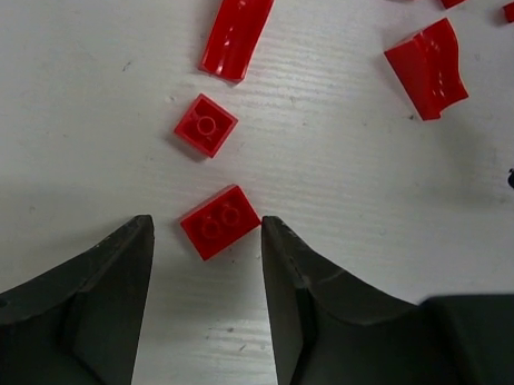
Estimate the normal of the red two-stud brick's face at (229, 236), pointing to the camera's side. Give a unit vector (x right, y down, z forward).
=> x=0.26, y=-0.03, z=-0.97
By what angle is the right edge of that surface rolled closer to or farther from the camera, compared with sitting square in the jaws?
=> 12° farther
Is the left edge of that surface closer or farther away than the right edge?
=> closer
